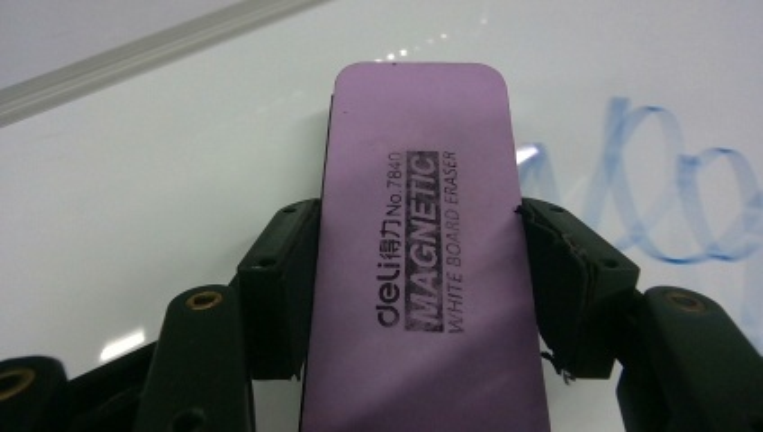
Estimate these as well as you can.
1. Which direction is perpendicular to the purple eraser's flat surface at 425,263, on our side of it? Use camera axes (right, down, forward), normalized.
(-0.02, -0.36, -0.93)
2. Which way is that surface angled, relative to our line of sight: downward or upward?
up
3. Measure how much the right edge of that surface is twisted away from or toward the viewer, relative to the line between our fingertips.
toward by 1°
